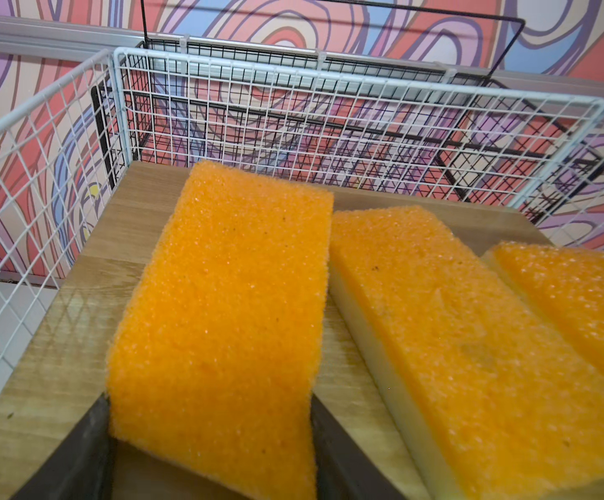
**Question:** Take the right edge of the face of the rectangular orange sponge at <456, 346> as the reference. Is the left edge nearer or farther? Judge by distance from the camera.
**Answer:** nearer

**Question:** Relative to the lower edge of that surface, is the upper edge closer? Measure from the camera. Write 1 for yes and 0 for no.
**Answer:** 0

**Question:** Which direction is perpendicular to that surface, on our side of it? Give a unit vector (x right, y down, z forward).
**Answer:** x=0.25, y=-0.70, z=-0.67

